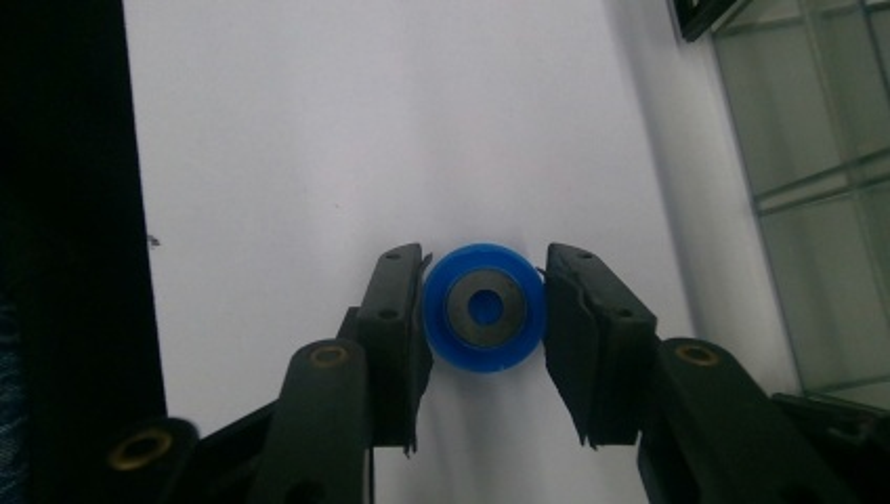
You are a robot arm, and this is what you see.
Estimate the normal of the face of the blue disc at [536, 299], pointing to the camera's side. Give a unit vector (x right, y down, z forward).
[-0.07, -0.02, -1.00]
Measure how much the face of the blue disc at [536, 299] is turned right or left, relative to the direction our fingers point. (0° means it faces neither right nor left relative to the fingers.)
5 deg left.
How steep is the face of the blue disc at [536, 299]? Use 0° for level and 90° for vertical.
7 deg.
